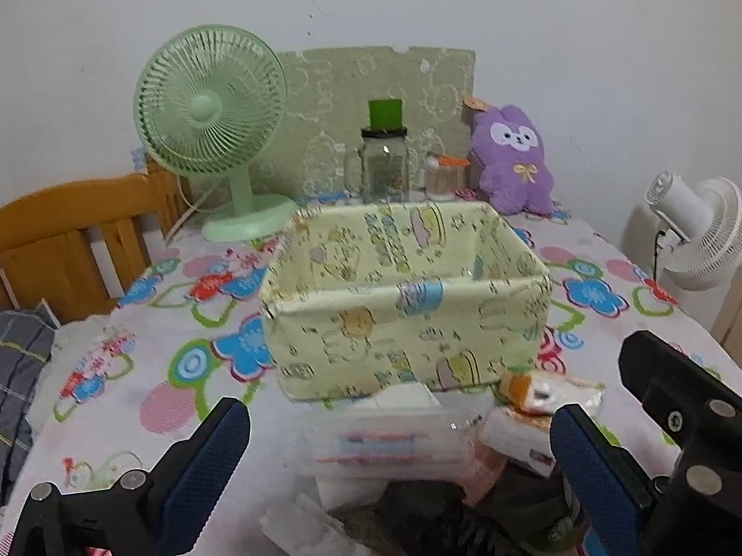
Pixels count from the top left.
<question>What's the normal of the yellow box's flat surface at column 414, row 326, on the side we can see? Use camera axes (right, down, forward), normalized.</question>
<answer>x=0.08, y=0.51, z=-0.85</answer>
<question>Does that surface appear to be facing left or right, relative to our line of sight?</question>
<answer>Right.</answer>
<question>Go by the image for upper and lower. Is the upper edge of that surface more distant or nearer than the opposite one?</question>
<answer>Nearer.</answer>
